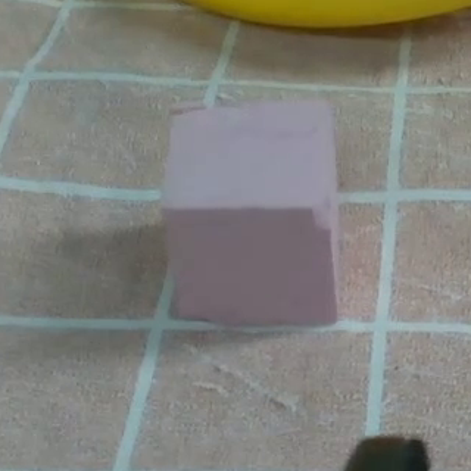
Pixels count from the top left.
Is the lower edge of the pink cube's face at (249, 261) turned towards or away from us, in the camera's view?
Away from us.
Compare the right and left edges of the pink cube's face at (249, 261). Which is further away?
The left edge.
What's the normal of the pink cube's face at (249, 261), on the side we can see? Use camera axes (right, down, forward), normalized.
[-0.11, 0.69, -0.71]
